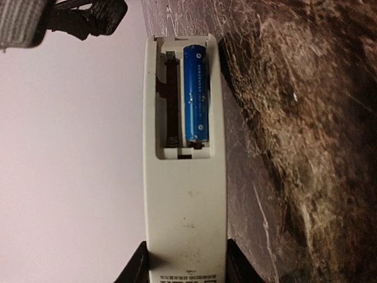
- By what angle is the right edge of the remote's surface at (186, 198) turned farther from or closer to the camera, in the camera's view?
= 2° farther
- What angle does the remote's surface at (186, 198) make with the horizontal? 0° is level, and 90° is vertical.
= 84°
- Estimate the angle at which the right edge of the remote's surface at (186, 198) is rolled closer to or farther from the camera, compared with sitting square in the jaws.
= 2° farther
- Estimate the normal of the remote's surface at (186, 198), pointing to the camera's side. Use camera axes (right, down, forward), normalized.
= x=0.04, y=-0.12, z=-0.99
